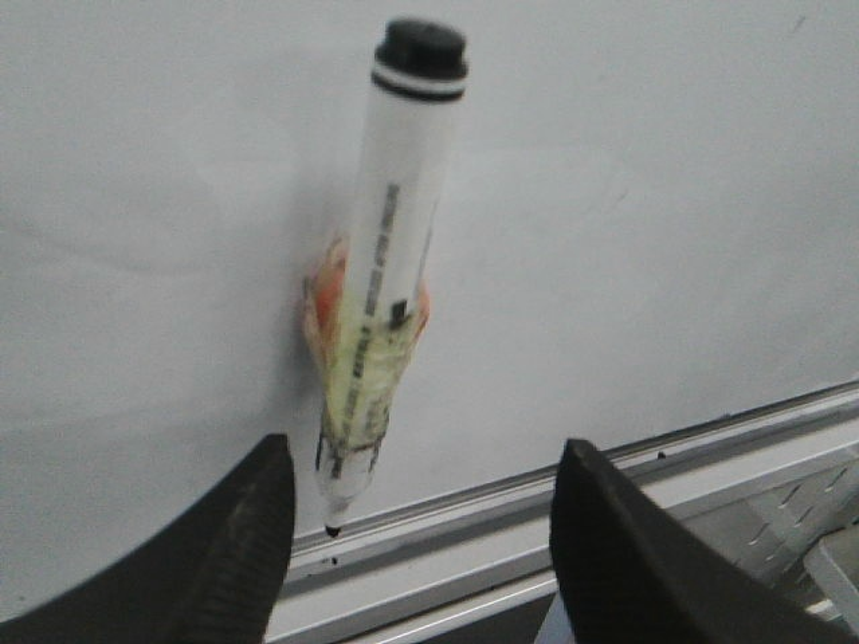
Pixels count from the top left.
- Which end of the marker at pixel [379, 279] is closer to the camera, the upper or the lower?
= The upper end.
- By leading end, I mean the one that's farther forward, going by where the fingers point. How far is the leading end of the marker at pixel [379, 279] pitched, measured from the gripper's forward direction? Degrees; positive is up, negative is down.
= -74
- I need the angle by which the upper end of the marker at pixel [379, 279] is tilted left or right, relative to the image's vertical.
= Right by 10 degrees.
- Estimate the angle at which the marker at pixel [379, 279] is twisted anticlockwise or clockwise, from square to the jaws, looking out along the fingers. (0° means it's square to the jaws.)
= Clockwise by 8 degrees.
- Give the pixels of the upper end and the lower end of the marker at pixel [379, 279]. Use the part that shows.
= [424, 21] and [334, 535]
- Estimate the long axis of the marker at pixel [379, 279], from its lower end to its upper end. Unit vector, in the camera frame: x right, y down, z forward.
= (0.19, -0.77, -0.62)
